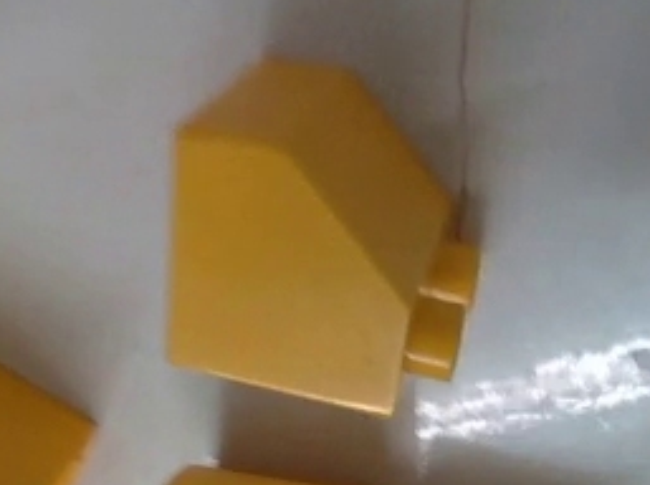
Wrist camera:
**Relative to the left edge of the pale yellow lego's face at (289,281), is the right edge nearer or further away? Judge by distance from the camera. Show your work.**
Normal (right, down, forward): [-0.25, 0.41, -0.88]
Result: nearer

